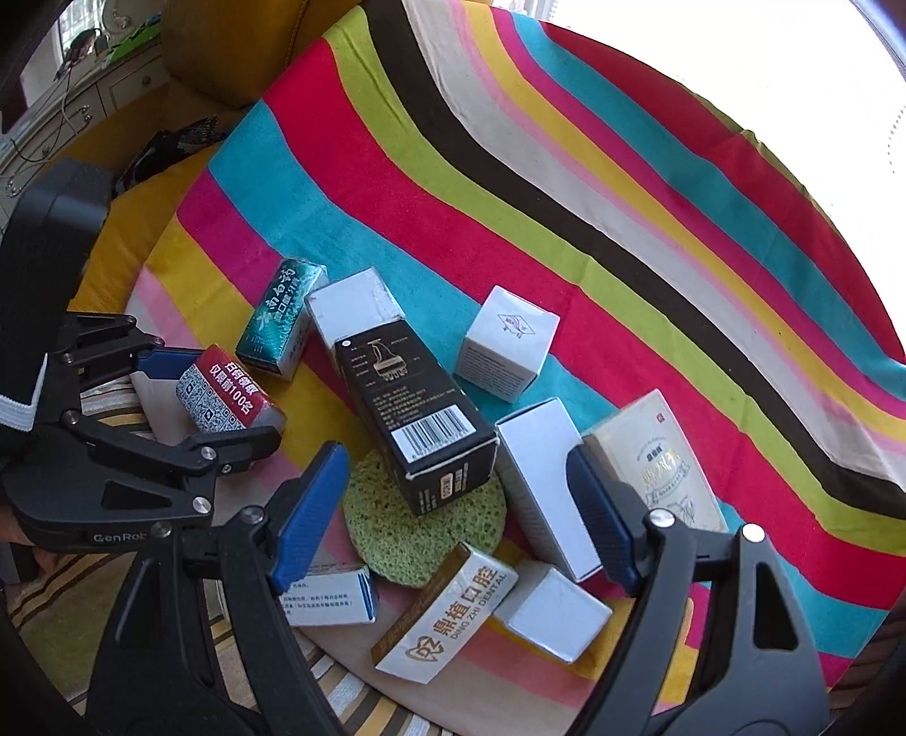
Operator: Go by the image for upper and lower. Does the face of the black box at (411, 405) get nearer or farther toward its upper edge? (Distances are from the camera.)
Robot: Farther
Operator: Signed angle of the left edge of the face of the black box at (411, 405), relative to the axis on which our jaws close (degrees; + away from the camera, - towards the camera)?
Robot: -1
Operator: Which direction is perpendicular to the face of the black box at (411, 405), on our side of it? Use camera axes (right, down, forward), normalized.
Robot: (0.01, -0.72, -0.69)
